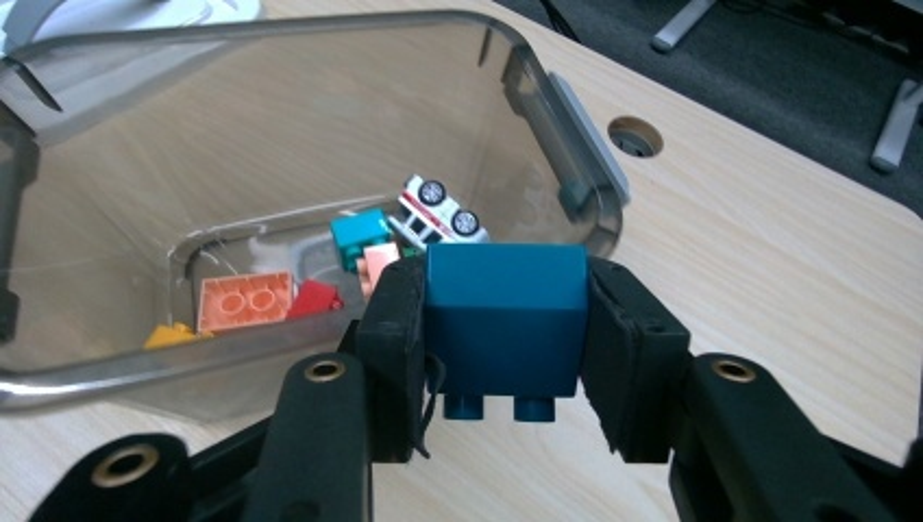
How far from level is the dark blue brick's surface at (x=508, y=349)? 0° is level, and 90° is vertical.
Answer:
49 degrees
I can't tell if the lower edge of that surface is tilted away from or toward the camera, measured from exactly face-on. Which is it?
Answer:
away
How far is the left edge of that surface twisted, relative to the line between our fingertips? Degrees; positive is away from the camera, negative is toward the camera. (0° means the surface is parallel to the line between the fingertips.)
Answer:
2
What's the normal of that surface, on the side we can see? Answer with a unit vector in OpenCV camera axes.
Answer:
[-0.03, 0.30, -0.95]
